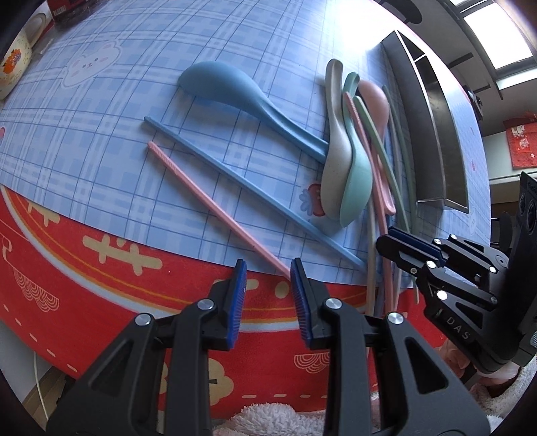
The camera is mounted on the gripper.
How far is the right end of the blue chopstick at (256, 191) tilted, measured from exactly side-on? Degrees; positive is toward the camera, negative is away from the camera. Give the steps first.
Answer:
Ends: right (367, 269); left (144, 117)
Axis, left to right (right, down, forward): (0.81, 0.54, 0.22)
Result: -10
